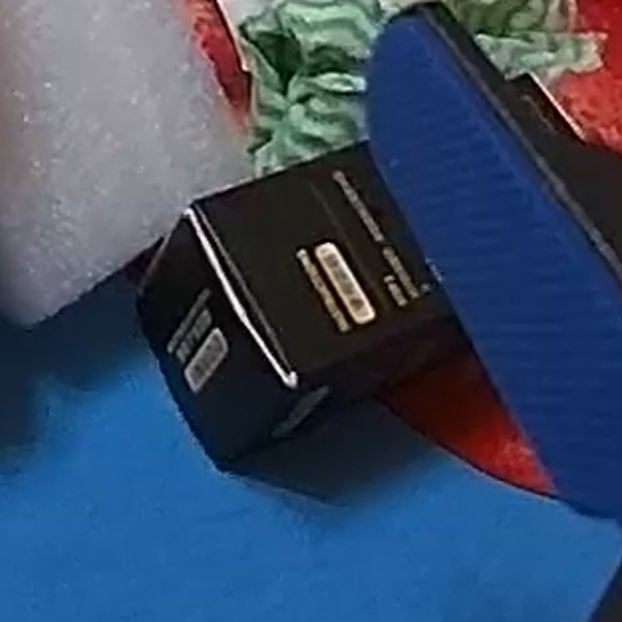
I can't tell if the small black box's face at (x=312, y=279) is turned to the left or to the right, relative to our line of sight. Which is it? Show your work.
Normal (right, down, forward): x=0.32, y=-0.45, z=-0.83
Result: To the right.
